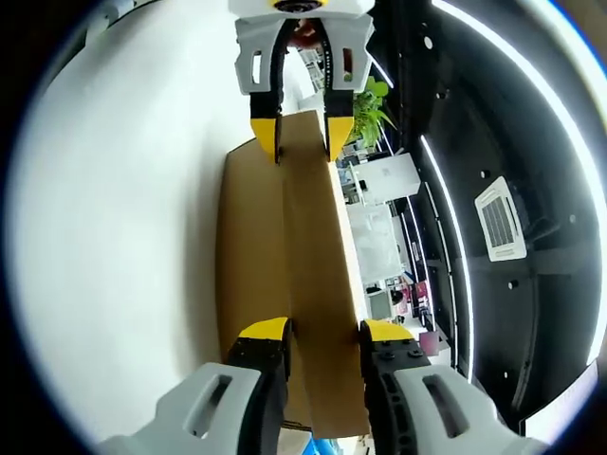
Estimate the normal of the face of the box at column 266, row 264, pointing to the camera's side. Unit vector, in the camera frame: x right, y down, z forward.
[-0.50, -0.33, -0.80]
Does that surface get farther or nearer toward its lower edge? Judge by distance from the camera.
Nearer
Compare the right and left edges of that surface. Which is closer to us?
Right
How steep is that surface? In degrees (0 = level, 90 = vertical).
86 degrees
